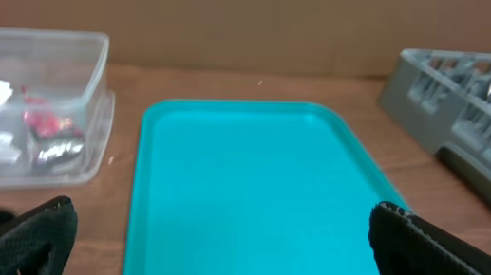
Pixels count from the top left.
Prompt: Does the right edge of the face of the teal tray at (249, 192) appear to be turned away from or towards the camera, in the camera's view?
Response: Away from the camera

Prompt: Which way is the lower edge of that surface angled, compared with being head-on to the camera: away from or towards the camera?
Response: Towards the camera

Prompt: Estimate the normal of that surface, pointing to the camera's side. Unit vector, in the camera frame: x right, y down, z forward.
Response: x=0.16, y=-0.77, z=-0.61

